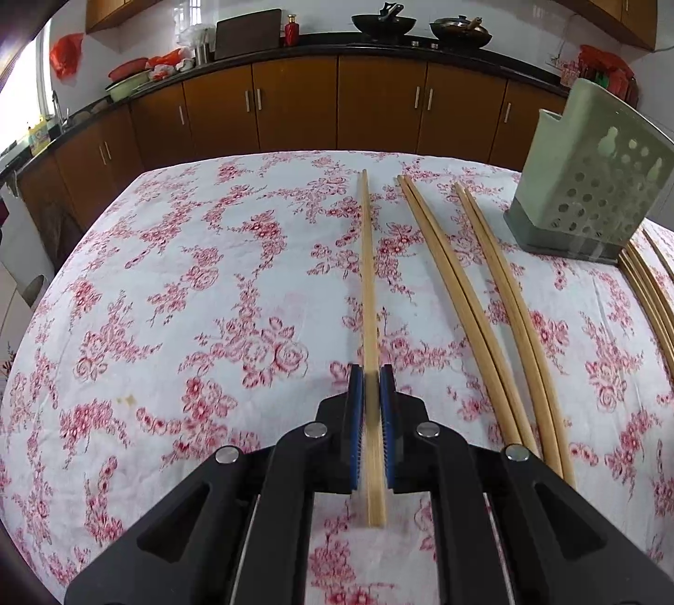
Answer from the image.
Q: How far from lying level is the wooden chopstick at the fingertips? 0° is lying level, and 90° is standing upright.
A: 1 deg
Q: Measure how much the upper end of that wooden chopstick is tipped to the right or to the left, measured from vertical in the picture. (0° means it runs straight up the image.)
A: 2 deg left
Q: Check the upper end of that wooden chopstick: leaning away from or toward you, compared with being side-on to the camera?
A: Away
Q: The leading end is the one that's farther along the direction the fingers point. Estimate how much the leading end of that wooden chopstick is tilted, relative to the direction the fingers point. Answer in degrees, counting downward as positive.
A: -37
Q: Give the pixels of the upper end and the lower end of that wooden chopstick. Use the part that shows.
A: (364, 170) and (376, 527)
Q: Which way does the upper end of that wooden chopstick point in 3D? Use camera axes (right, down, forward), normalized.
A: [0.04, -0.79, 0.61]
